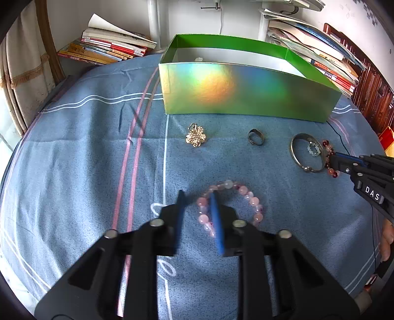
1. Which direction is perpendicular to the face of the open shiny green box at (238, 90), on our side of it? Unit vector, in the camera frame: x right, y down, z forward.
x=0.03, y=0.85, z=-0.53
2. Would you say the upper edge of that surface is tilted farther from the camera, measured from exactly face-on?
no
